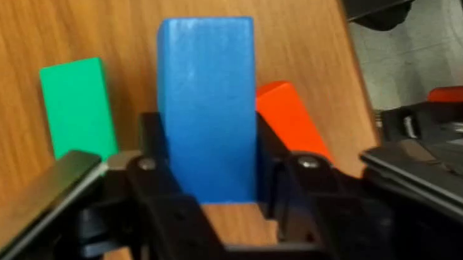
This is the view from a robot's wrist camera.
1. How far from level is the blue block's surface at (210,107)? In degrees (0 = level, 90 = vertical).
4 deg
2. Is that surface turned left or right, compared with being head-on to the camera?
right
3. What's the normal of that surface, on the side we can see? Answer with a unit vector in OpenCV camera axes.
[0.21, 0.03, -0.98]
